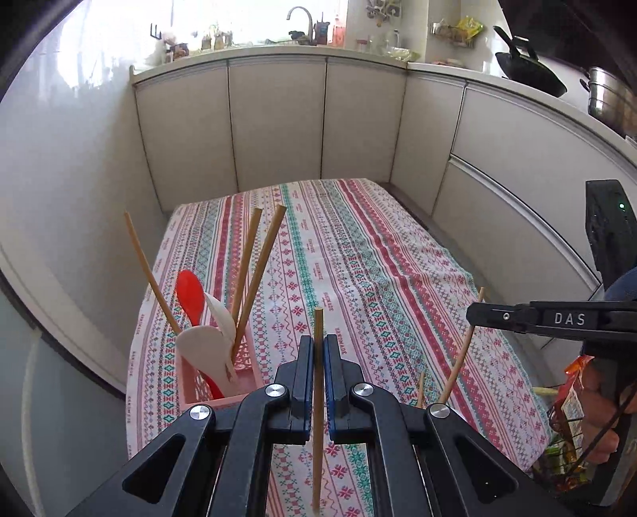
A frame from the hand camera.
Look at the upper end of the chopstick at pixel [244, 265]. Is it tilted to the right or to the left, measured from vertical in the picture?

right

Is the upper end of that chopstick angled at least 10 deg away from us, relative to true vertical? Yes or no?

yes

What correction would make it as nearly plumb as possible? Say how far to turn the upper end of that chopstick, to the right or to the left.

turn it 28 deg left

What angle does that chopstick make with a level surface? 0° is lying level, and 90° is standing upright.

51 deg

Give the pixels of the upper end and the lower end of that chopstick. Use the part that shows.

[258, 207] and [233, 323]

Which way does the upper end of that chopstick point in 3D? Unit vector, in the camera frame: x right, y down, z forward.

(0.26, -0.96, -0.06)

